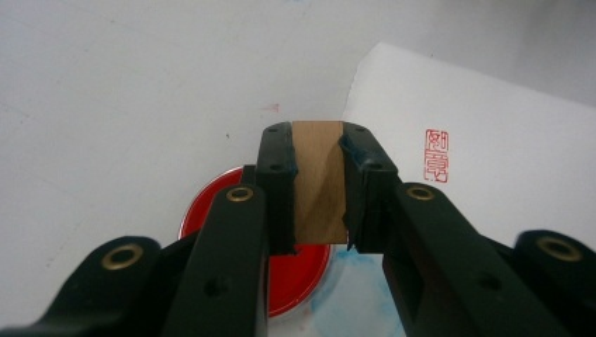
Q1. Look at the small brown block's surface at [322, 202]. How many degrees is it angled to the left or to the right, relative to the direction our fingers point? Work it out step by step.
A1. Normal (right, down, forward): (0.03, 0.06, -1.00)
Fingers: (0.00, -0.30, 0.95)
Result: right by 2 degrees

